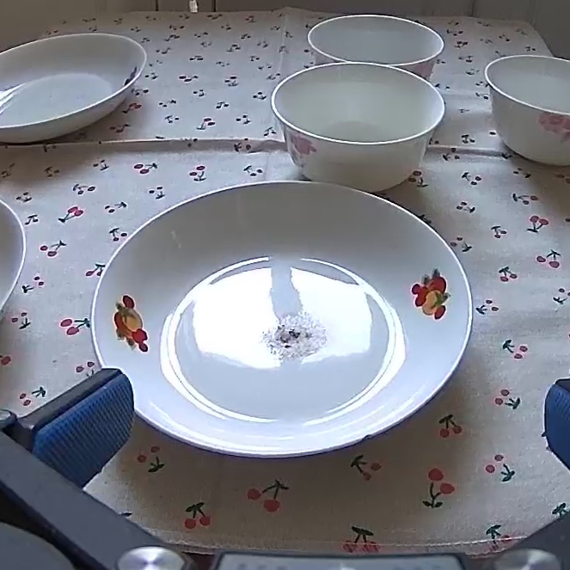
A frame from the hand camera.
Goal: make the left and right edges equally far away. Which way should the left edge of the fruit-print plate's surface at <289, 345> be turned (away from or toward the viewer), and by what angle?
Turn it toward the viewer by 3 deg.
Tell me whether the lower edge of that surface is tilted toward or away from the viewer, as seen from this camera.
Toward.
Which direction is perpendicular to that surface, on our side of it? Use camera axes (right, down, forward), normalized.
(-0.04, -0.69, -0.72)
